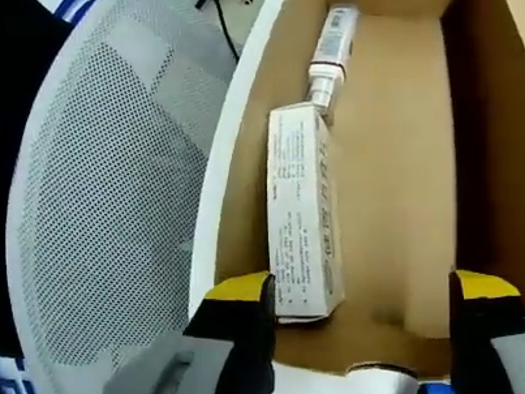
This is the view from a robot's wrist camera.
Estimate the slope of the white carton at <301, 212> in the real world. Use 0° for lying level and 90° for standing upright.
2°.
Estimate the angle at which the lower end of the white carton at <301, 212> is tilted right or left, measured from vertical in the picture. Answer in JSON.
{"direction": "right", "degrees": 3}
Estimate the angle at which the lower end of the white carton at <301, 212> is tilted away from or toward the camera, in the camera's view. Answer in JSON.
{"direction": "toward", "degrees": 10}
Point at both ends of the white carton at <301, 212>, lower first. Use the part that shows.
<310, 320> and <299, 103>
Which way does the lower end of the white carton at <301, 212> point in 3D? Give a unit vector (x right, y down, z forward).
x=0.00, y=0.98, z=-0.20
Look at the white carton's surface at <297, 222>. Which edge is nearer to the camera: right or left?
Right.
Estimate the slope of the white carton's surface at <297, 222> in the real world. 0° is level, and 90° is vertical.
4°.
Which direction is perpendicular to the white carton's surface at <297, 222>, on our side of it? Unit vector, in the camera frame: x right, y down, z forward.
x=-0.36, y=-0.20, z=-0.91
